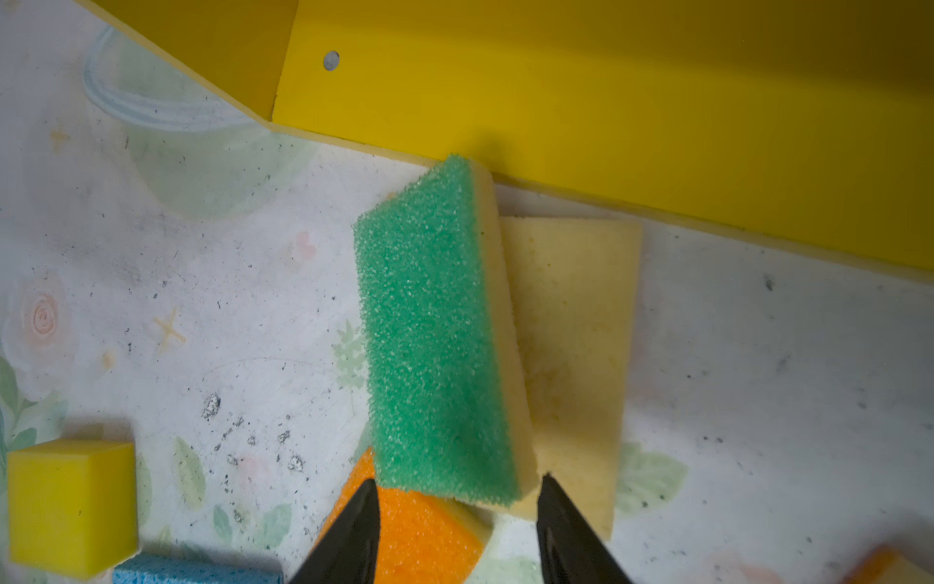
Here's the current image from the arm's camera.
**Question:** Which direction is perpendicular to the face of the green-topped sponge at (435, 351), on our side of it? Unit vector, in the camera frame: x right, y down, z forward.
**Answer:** x=-0.54, y=-0.09, z=-0.84

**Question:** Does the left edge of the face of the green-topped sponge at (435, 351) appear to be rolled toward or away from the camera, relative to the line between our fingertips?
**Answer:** away from the camera

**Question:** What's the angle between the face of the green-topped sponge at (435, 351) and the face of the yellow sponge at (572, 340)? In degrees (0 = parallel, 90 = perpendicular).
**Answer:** 23 degrees

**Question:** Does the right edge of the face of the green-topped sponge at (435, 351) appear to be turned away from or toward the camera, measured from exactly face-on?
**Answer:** toward the camera

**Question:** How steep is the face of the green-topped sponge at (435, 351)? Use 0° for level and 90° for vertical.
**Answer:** 18 degrees

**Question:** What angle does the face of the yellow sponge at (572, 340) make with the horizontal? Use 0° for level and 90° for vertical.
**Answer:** 5 degrees

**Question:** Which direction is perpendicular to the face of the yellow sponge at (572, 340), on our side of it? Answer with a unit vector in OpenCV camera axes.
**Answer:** x=-0.17, y=-0.07, z=-0.98

